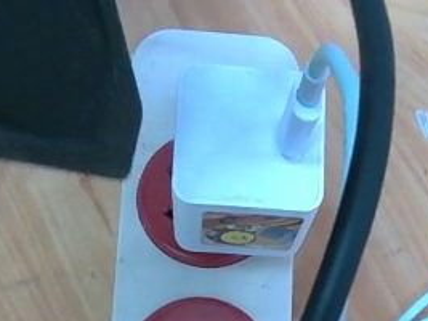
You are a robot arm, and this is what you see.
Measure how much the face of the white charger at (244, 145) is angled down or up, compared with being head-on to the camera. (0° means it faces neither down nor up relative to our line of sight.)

Up by 25 degrees.

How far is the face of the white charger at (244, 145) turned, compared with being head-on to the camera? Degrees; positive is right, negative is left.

4

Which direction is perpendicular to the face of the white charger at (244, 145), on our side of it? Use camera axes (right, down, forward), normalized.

x=0.02, y=-0.40, z=-0.92

